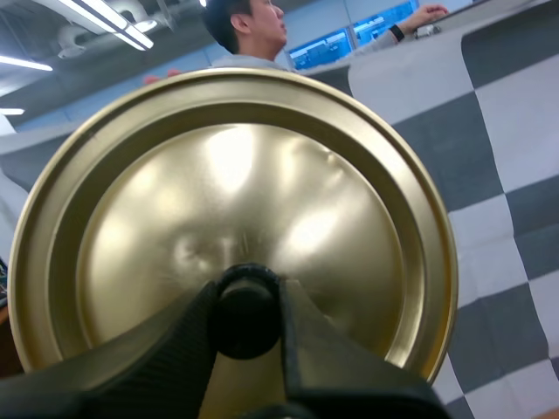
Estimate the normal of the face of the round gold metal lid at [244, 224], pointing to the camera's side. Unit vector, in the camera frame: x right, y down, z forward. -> (0.04, -0.02, -1.00)
